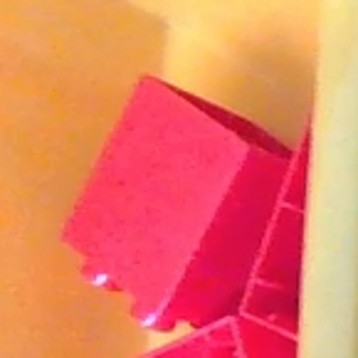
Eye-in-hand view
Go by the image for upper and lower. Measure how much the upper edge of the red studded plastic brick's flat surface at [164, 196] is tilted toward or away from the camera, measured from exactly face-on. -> away from the camera by 14°
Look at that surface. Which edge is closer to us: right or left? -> the right edge
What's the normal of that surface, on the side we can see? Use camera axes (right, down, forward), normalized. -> x=-0.64, y=-0.20, z=-0.74
